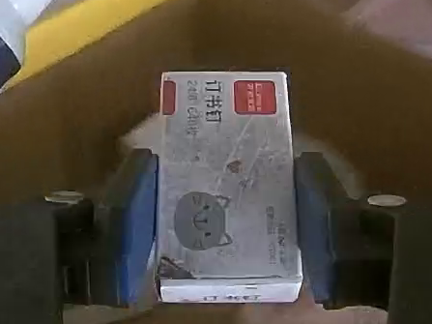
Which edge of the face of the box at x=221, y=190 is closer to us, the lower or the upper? Lower.
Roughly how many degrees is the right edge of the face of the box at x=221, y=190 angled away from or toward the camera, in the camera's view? 2° away.
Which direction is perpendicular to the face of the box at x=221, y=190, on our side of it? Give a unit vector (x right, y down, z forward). x=0.02, y=-0.47, z=-0.88
